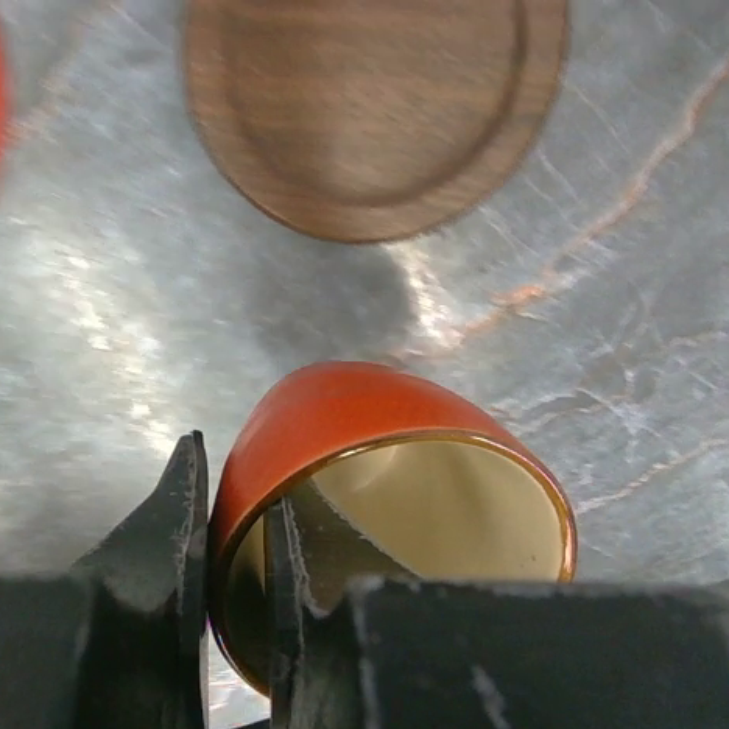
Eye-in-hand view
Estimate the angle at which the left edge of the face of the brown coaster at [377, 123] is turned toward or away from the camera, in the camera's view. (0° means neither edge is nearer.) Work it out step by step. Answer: Normal (right, down, forward): [0.11, 0.34, -0.94]
Result: 7° toward
